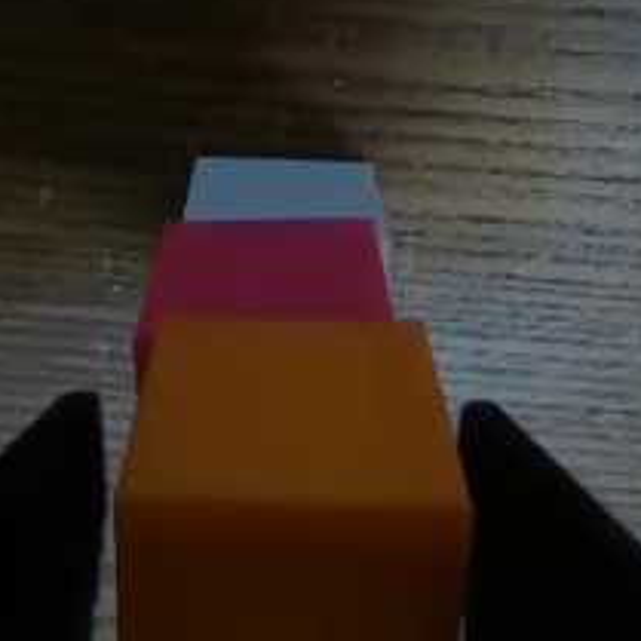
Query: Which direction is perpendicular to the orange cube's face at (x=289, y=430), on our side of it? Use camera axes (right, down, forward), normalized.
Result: [0.08, -0.80, -0.60]
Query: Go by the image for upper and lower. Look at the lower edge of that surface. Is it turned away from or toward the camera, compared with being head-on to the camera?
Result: Toward.
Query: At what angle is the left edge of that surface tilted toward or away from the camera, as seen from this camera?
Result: 5 degrees toward.
